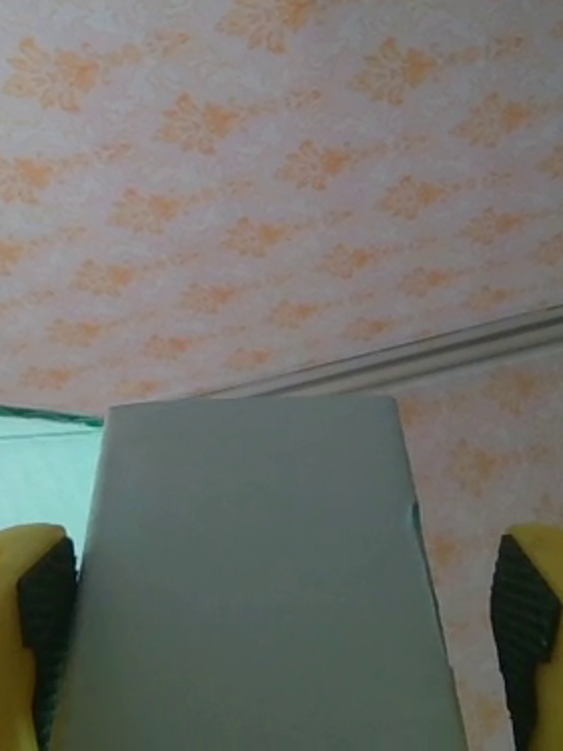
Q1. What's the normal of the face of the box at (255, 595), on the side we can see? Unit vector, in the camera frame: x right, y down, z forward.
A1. (0.00, -0.65, -0.76)

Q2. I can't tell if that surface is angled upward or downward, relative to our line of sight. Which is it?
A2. up

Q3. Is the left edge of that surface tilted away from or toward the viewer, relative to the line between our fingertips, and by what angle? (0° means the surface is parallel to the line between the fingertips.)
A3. 0°

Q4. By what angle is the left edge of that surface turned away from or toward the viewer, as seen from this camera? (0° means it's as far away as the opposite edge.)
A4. away by 1°

